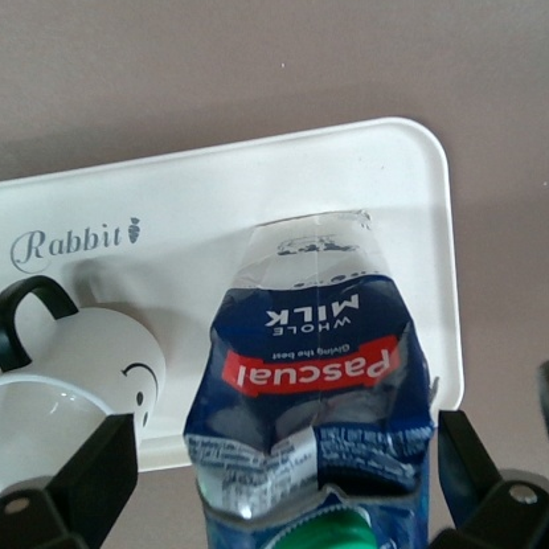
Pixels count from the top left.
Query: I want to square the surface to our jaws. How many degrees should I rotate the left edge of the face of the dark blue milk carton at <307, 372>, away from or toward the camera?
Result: Turn it 4° toward the camera
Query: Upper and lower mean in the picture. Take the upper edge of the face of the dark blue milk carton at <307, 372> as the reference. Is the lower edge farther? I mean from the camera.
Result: Nope
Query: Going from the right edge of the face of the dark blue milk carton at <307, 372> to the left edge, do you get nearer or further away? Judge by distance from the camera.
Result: Further away
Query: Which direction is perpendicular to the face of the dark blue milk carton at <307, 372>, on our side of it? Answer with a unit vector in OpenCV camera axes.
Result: (-0.11, -0.89, -0.45)
